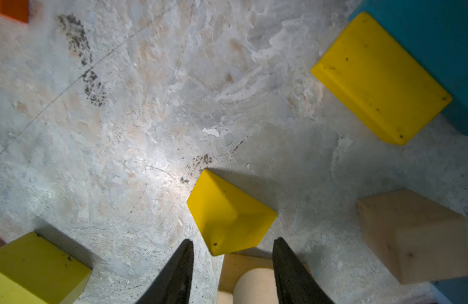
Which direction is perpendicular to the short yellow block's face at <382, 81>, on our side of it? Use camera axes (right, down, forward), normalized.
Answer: x=-0.07, y=0.19, z=-0.98
